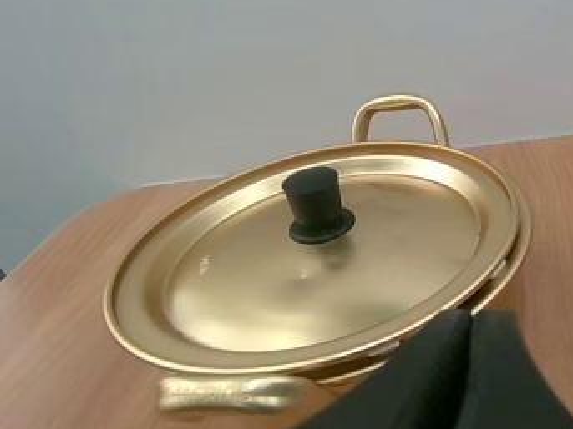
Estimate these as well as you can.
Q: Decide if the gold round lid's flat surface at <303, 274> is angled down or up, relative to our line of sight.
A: up
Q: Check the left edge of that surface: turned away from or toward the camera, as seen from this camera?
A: away
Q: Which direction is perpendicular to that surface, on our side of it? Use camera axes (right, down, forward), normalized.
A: x=-0.28, y=-0.83, z=-0.48
